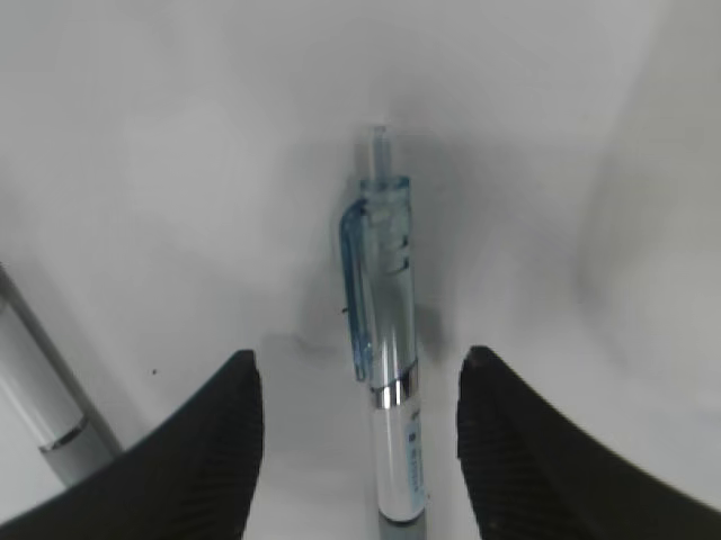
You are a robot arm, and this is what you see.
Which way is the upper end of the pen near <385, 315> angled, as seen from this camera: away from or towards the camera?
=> towards the camera
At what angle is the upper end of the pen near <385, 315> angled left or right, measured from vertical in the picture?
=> 4° left
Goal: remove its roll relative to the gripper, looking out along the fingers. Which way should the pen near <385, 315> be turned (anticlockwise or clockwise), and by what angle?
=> turn it 5° clockwise
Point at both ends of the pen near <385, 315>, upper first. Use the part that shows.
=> <371, 128> and <400, 522>
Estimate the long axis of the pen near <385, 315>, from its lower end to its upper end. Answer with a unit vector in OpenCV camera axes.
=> (-0.08, -0.95, -0.31)
